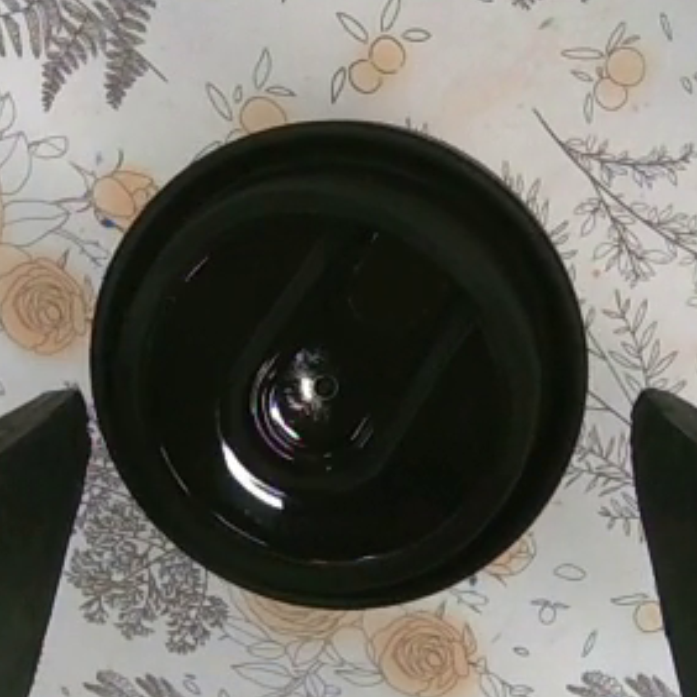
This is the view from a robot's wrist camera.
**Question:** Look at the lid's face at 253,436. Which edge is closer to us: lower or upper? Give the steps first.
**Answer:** Normal (right, down, forward): (-0.15, 0.21, -0.97)
Result: Upper

